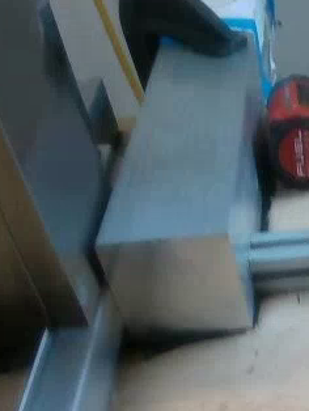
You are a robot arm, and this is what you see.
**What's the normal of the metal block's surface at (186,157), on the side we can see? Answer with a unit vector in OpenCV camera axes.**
[-0.23, -0.84, -0.50]

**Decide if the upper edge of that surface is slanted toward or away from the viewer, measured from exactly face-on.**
away from the viewer

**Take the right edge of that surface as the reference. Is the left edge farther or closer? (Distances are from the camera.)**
farther

